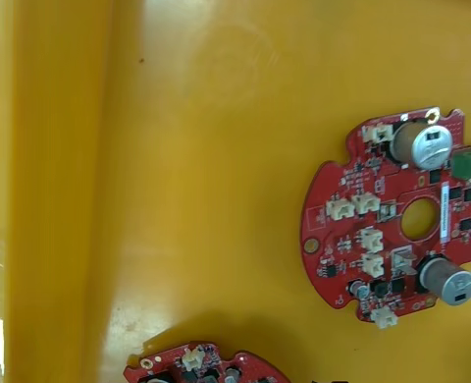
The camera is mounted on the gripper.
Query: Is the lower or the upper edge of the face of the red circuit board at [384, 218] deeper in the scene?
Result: lower
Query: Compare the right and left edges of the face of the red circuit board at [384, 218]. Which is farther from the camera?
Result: right
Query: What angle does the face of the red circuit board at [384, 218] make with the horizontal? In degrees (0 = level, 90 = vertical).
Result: 10 deg
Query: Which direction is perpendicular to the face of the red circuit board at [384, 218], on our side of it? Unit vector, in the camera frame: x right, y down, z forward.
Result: x=0.22, y=0.23, z=-0.95
